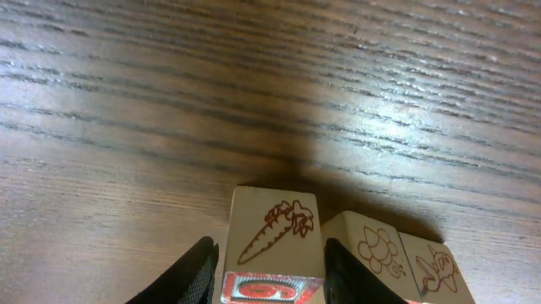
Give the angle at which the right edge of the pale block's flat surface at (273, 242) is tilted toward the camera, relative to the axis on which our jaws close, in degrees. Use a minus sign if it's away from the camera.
-10
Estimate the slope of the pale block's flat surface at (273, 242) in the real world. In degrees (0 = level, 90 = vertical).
86 degrees
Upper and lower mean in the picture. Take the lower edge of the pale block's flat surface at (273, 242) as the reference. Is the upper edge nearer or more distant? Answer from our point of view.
More distant
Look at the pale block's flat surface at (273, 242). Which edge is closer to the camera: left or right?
Left
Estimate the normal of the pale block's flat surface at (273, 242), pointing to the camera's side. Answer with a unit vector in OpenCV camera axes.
[0.18, -0.65, -0.74]
